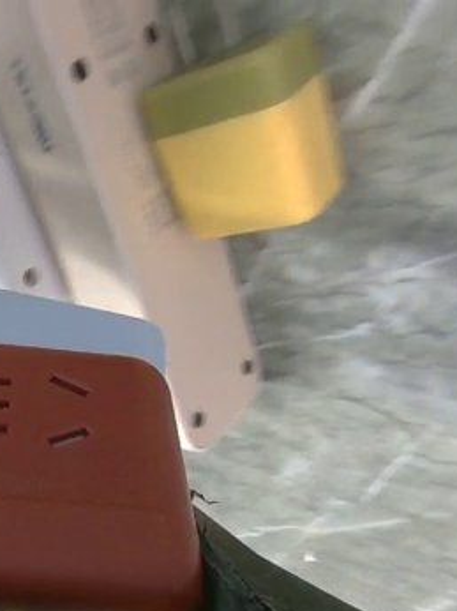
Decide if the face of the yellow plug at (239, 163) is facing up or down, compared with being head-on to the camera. Down
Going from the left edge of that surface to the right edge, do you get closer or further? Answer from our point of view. Closer
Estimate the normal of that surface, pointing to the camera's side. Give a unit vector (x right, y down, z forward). (-0.49, 0.52, -0.70)
